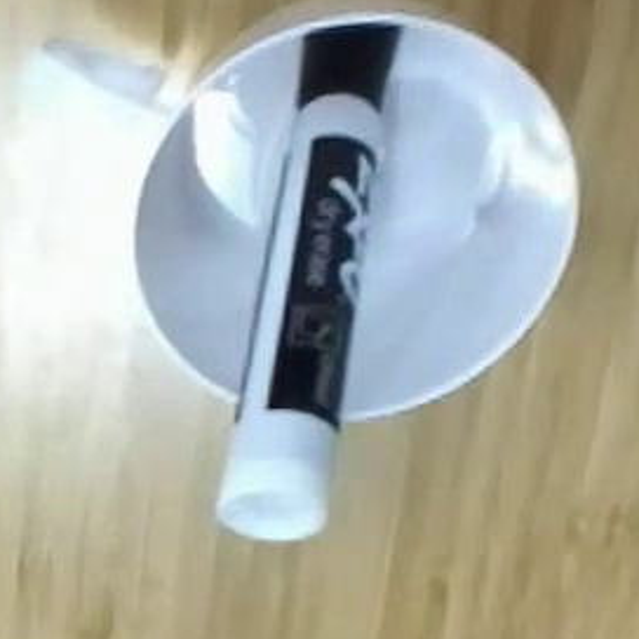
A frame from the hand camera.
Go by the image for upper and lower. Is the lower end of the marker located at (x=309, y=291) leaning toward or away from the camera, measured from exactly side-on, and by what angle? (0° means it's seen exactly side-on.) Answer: 36° toward the camera
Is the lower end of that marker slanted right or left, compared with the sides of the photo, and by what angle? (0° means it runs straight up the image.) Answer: 10° left
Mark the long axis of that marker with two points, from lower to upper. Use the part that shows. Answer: (x=267, y=541) and (x=354, y=24)
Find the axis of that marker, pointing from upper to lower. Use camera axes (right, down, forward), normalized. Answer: x=-0.09, y=0.82, z=-0.57
